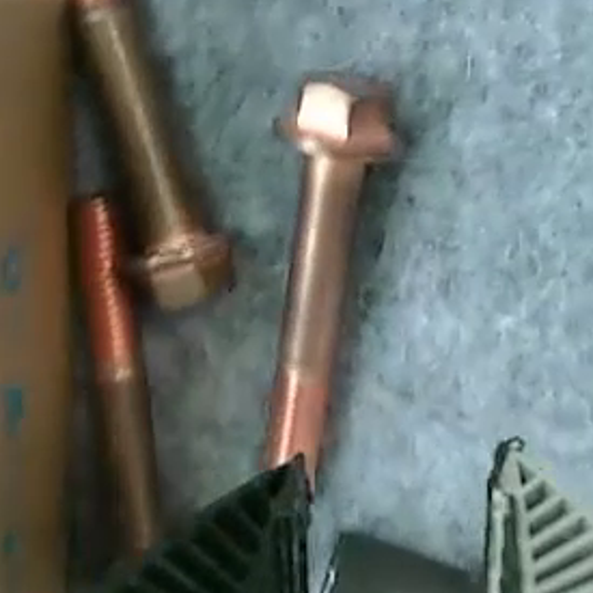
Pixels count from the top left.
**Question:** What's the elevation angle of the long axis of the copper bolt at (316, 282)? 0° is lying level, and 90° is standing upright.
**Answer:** 7 deg

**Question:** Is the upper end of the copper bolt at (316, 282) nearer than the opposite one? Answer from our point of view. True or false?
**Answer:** true

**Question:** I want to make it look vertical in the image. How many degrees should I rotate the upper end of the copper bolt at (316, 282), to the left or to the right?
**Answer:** turn it 8 deg to the left

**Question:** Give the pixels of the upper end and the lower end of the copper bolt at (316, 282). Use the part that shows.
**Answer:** (345, 77) and (287, 483)

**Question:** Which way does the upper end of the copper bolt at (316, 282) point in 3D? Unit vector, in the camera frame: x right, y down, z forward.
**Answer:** [0.12, -0.90, -0.41]

